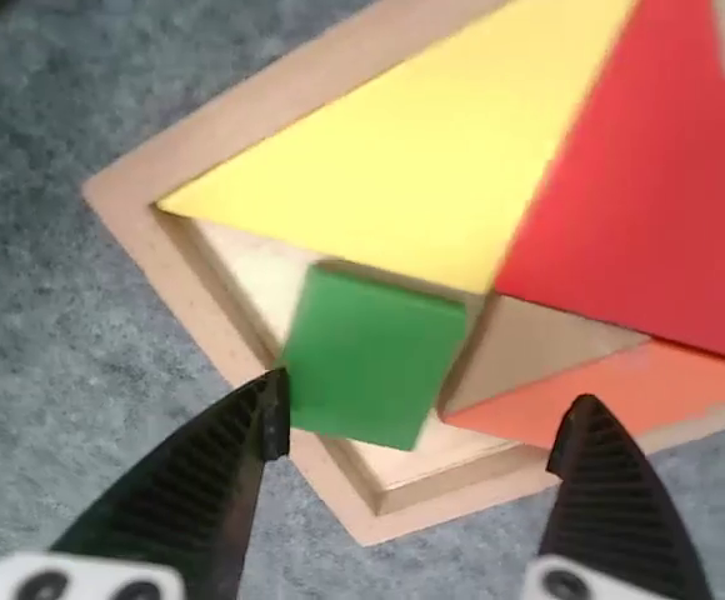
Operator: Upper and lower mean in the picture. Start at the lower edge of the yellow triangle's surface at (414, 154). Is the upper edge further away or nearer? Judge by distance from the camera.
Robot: Nearer.
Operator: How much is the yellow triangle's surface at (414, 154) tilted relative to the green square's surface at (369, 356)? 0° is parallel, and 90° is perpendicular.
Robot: 1 degree.
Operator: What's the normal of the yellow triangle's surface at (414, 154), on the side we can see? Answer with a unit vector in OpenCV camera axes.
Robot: (-0.04, 0.45, -0.89)
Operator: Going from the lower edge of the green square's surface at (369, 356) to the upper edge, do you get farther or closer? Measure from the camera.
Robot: Closer.
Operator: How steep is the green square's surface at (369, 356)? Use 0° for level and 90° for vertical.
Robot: 3 degrees.
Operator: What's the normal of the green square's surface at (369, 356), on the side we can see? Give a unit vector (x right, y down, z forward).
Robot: (-0.02, 0.45, -0.89)
